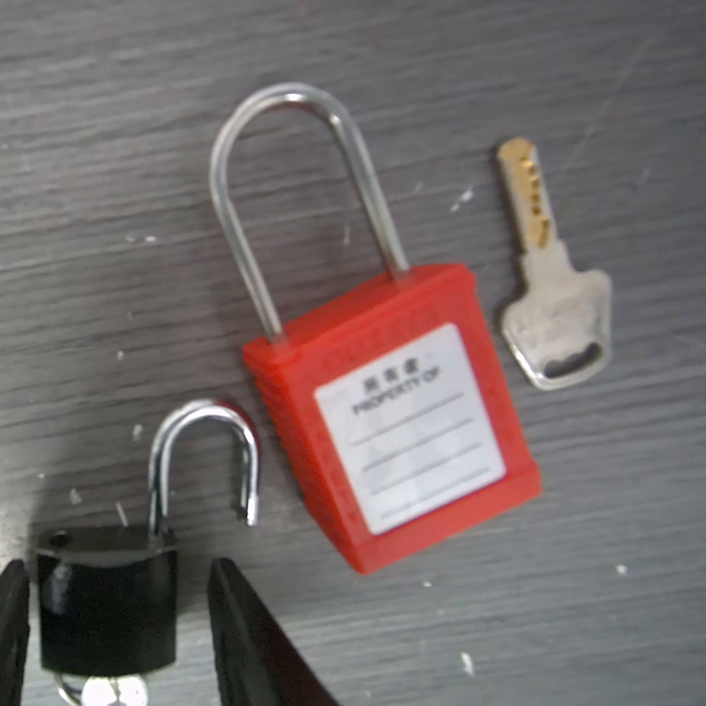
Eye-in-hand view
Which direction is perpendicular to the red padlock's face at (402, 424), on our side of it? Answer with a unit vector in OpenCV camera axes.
x=0.48, y=0.14, z=-0.87
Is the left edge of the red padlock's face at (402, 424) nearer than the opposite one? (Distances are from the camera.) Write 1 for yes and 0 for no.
1
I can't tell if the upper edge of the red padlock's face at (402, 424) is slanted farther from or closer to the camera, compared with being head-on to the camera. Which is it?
Closer to the camera
